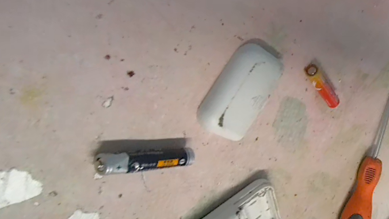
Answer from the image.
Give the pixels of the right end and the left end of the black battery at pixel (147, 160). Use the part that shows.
(194, 155) and (94, 166)

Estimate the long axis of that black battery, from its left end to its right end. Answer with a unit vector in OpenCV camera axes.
[0.81, 0.00, 0.58]

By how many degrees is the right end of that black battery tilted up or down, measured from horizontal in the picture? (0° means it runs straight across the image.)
Up by 6 degrees

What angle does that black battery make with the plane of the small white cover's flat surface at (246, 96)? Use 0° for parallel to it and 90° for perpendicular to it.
1 degree

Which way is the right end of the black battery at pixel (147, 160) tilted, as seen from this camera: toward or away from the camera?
Away from the camera

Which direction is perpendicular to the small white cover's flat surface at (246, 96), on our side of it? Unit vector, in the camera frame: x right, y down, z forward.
[0.51, 0.42, -0.75]

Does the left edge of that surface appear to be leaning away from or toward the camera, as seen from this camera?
Toward the camera

